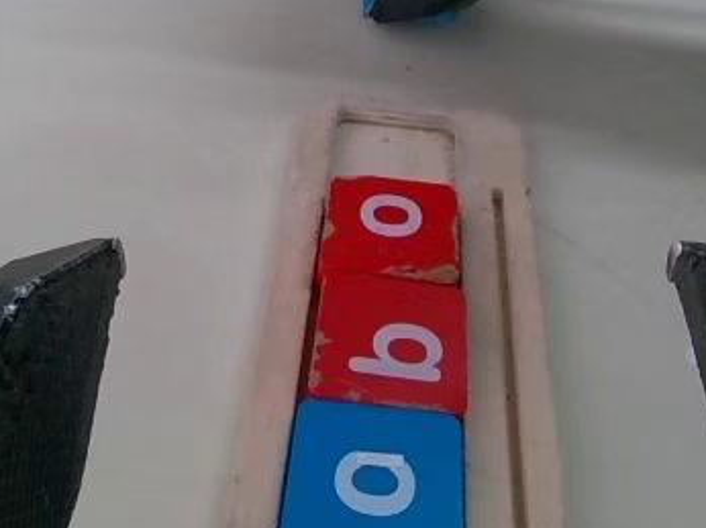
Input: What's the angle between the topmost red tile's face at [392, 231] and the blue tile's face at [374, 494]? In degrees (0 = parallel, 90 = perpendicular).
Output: 2°
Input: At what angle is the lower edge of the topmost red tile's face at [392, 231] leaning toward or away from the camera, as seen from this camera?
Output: 42° toward
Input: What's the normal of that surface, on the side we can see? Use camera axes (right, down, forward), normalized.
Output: x=0.07, y=-0.64, z=-0.77
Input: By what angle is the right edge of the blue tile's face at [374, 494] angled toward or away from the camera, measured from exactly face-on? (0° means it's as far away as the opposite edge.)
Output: 5° away
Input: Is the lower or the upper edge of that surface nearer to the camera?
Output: lower
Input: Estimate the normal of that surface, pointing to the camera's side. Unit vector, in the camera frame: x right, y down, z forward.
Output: x=0.05, y=-0.66, z=-0.75
